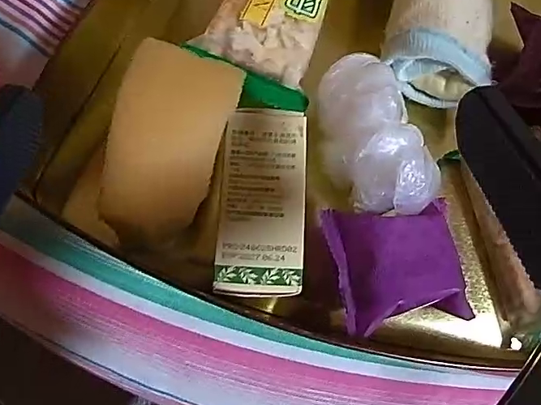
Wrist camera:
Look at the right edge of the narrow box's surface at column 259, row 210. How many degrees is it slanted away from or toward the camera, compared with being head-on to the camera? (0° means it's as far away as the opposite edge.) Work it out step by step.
Normal (right, down, forward): [0.12, -0.21, -0.97]
Result: Away by 6°.
